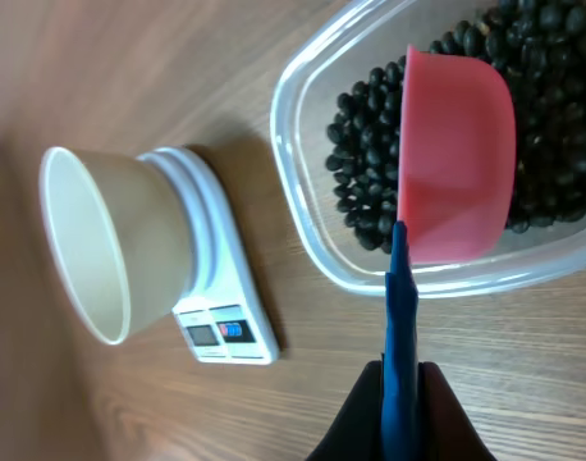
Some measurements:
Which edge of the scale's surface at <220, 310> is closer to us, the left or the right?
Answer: the right edge
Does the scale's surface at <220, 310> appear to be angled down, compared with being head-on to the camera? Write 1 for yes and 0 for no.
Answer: 1
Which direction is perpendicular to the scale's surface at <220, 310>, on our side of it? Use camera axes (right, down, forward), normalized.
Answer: (-0.74, 0.30, -0.60)
